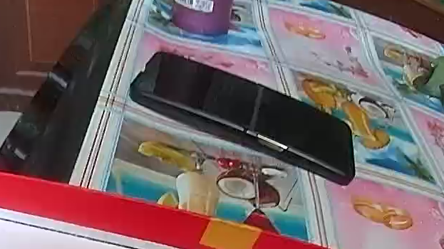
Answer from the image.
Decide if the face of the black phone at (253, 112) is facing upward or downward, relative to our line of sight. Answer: up
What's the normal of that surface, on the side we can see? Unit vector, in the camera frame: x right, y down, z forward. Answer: [0.28, -0.78, -0.56]
